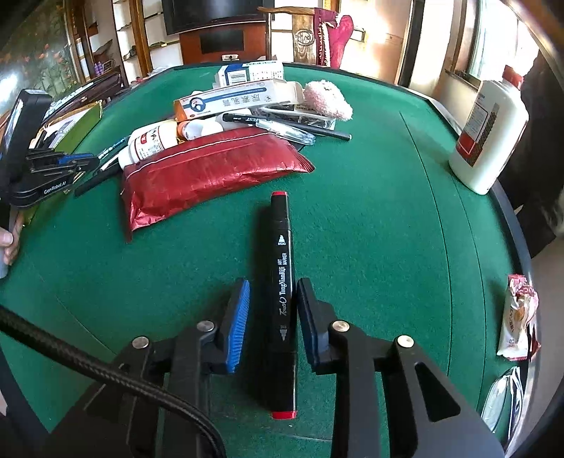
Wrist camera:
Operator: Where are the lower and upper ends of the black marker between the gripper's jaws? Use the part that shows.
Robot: (x=282, y=419) and (x=280, y=191)
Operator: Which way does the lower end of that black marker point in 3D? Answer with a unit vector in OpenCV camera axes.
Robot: x=0.02, y=0.86, z=-0.51
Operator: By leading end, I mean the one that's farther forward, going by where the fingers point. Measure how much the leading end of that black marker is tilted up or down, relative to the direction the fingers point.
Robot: 45 degrees up
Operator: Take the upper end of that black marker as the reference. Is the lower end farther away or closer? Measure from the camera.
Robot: closer
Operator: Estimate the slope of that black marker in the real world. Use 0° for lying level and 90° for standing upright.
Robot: 5 degrees
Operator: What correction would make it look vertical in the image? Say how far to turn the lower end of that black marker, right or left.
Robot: 0 degrees
